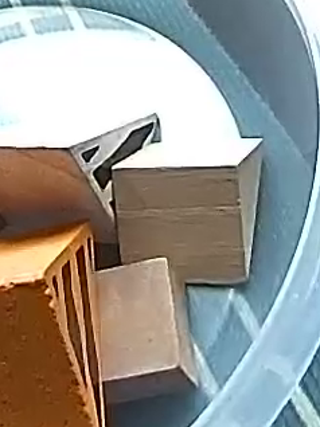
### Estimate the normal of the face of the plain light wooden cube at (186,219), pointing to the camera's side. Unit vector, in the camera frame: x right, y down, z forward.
x=-0.28, y=0.24, z=-0.93

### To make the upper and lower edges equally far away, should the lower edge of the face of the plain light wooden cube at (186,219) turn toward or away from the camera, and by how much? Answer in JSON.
{"turn": "toward", "degrees": 15}

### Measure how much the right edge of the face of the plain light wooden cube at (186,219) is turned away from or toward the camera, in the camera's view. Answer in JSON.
{"direction": "toward", "degrees": 15}

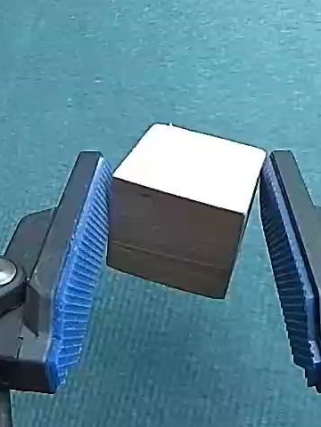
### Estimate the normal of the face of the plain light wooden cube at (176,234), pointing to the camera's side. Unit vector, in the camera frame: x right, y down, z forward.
x=-0.32, y=0.55, z=-0.77

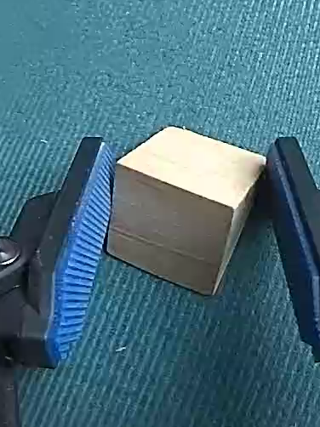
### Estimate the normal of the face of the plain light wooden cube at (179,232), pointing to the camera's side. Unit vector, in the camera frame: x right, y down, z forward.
x=-0.42, y=0.47, z=-0.77

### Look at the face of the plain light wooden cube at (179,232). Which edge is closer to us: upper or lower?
The upper edge.

